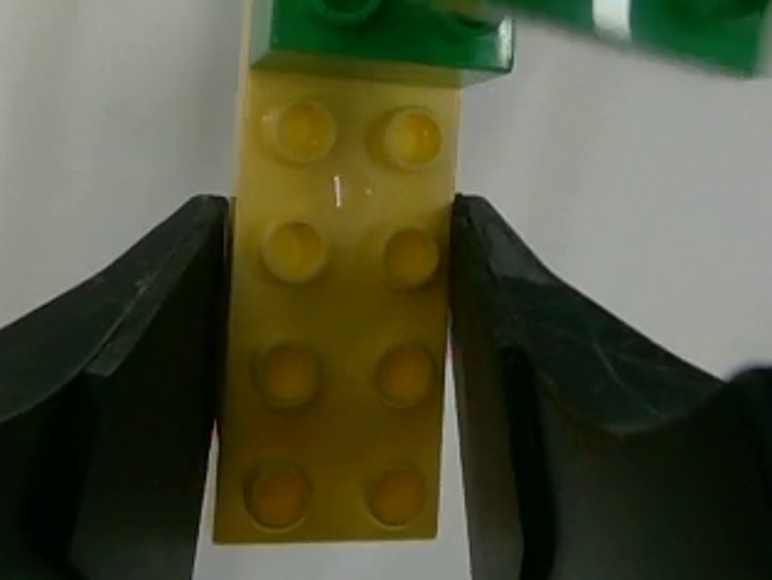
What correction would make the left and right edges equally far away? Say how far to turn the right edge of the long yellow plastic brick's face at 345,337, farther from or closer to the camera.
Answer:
turn it 7° closer to the camera
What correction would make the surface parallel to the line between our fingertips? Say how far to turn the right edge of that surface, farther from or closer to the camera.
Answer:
turn it 9° closer to the camera
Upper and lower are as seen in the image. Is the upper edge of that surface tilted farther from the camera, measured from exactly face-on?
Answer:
no
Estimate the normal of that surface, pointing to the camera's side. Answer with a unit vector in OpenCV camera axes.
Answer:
(0.17, 0.15, -0.97)
